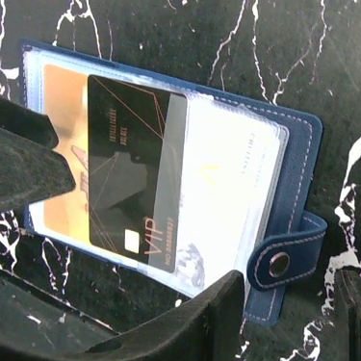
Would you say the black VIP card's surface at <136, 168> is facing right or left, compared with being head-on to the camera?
left
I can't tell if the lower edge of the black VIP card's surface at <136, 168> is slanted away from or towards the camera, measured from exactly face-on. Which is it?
away
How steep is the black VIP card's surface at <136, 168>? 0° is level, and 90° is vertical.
2 deg
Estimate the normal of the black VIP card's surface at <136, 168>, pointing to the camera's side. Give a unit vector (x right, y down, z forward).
[-0.58, 0.15, -0.80]
